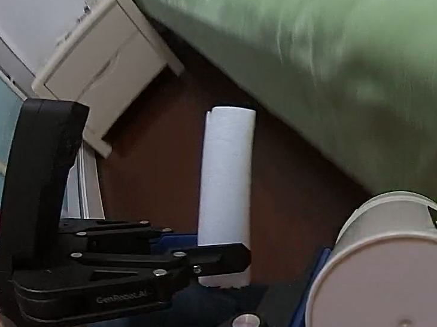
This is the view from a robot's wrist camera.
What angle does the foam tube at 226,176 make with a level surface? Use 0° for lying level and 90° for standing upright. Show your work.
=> Ends: upper 232,106; lower 224,247
Axis, lower to upper (right, down, forward): x=0.07, y=-0.98, z=0.17
Up: x=-0.64, y=-0.52, z=-0.56
Result: 22 deg
